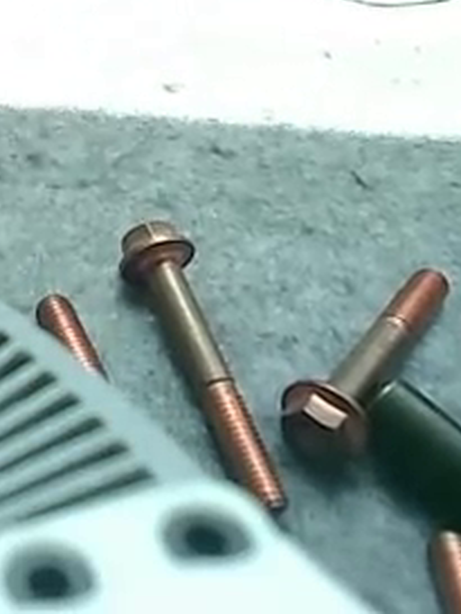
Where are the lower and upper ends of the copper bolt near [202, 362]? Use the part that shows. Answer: [273, 514] and [138, 226]
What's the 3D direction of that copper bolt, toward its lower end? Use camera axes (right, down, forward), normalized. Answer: (0.39, 0.83, -0.41)
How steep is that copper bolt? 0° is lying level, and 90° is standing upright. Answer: 4°
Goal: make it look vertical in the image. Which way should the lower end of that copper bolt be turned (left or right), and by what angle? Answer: turn it left by 25°
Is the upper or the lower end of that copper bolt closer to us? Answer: lower
